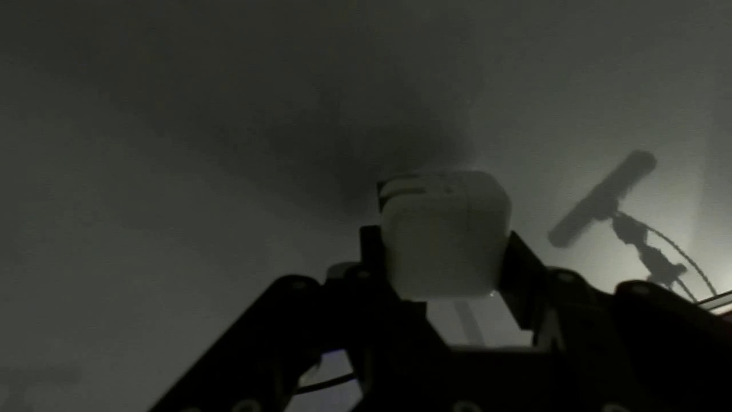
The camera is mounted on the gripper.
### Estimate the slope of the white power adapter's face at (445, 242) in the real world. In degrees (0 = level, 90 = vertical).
15 degrees

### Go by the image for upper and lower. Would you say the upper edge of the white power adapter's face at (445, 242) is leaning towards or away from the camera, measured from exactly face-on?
towards

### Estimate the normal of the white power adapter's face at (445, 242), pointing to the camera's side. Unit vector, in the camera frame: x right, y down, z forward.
x=0.05, y=0.46, z=-0.89

